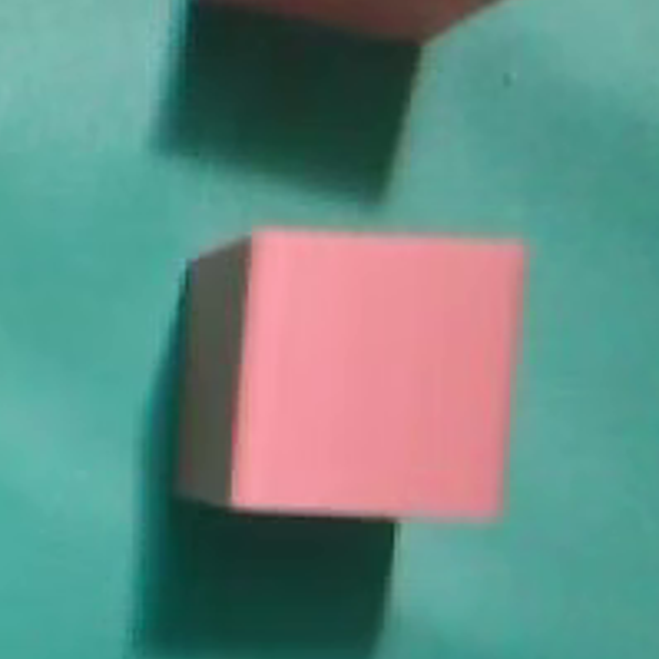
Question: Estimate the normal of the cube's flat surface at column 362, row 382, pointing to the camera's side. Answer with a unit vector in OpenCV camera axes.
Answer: x=0.28, y=-0.05, z=-0.96

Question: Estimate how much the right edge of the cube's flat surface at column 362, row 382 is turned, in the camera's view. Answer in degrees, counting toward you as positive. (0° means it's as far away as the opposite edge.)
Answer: -17

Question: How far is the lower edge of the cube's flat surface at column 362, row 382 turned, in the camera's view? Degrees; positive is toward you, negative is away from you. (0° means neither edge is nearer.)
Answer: 1

